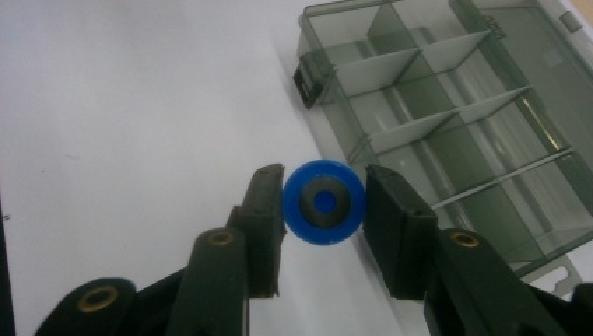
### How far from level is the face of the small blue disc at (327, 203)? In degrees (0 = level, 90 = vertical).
25°

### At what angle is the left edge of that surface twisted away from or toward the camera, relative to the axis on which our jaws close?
0°

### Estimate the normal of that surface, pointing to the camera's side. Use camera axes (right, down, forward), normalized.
[0.00, 0.05, -1.00]

